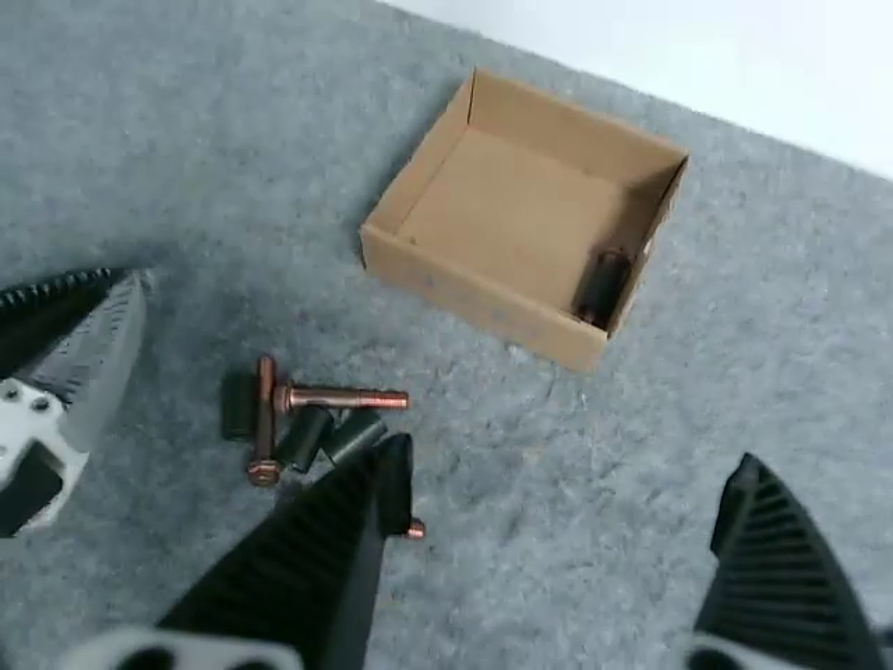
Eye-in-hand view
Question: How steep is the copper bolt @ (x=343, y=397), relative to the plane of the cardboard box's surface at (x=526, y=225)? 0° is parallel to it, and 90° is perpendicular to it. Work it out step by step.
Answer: Ends: right (x=409, y=400); left (x=273, y=395)
Axis, left to right (right, down, forward): (0.99, 0.05, 0.09)
Other normal: (0.04, -0.42, -0.90)
Result: 3 degrees

